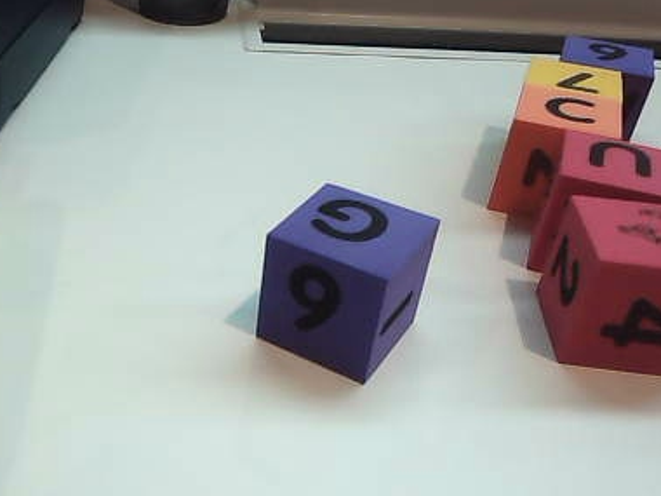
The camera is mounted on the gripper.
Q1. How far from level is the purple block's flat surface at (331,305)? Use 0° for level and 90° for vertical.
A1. 89 degrees.

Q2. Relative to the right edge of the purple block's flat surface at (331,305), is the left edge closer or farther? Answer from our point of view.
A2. Farther.

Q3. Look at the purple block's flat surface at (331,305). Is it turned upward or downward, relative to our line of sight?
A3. Down.

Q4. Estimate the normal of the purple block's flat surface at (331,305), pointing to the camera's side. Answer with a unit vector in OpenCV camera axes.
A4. x=-0.42, y=0.43, z=-0.80

